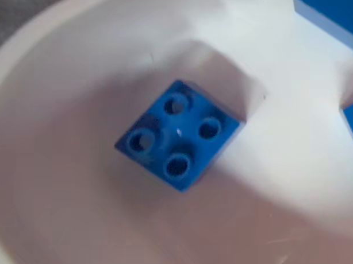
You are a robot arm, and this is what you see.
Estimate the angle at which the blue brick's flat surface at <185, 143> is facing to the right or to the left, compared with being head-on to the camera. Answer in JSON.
{"direction": "left", "degrees": 12}

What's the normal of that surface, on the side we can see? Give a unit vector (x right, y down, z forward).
[-0.23, 0.02, -0.97]

